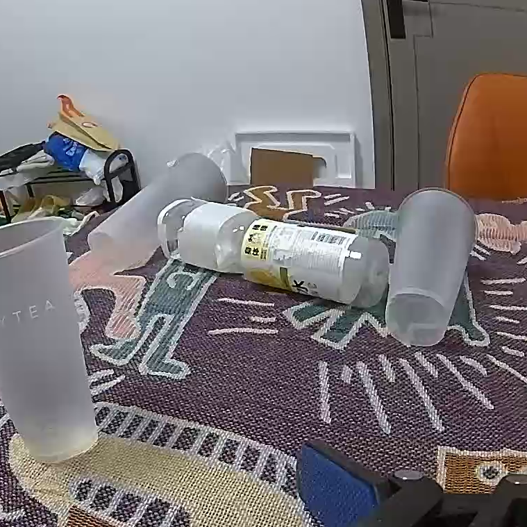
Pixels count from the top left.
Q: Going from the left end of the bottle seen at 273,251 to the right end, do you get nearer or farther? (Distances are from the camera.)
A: nearer
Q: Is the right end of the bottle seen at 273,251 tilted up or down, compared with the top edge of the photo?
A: down
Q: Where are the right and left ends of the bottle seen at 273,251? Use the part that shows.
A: 387,281 and 156,224
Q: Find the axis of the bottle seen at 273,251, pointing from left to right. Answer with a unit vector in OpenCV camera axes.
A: x=0.85, y=0.22, z=-0.48
